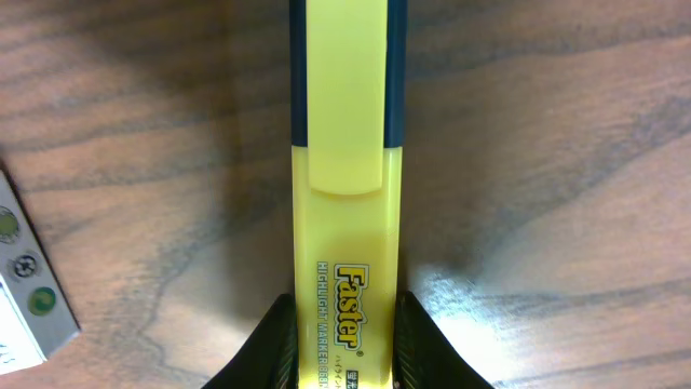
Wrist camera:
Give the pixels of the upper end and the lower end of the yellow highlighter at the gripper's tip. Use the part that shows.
x=345, y=0 and x=351, y=388

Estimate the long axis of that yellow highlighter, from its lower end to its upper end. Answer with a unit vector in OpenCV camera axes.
(-0.02, -0.96, -0.27)

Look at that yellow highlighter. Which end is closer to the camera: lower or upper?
the upper end

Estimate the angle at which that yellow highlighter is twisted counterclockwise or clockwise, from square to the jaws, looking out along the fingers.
counterclockwise by 1°

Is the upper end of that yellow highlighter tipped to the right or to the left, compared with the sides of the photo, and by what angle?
to the left by 1°

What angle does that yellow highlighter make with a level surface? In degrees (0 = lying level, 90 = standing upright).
1°

